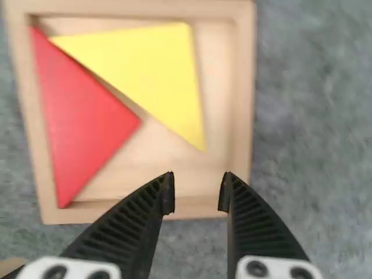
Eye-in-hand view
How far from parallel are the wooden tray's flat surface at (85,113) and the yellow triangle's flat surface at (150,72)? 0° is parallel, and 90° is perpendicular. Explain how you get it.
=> Normal (right, down, forward): (0.11, 0.25, -0.96)
Other normal: (0.09, 0.26, -0.96)
Result: 1°
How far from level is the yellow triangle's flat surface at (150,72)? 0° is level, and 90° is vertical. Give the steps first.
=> Normal (right, down, forward): (0.09, 0.26, -0.96)
Up: (0.10, 0.25, -0.96)
Result: 1°
